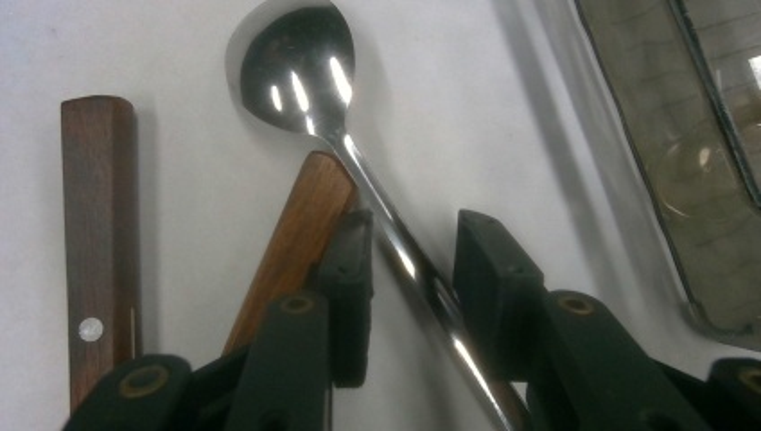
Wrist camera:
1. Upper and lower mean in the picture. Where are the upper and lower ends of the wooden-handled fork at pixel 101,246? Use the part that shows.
99,94 and 103,405
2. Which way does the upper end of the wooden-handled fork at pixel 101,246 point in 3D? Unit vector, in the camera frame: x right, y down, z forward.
(-0.09, -0.99, 0.12)
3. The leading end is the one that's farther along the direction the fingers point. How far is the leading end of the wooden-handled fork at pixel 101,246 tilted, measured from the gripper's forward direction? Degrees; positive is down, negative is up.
-65
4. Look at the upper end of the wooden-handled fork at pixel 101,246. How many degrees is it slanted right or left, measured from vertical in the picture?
1 deg left
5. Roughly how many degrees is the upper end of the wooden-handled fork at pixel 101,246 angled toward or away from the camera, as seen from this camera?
5 deg away from the camera
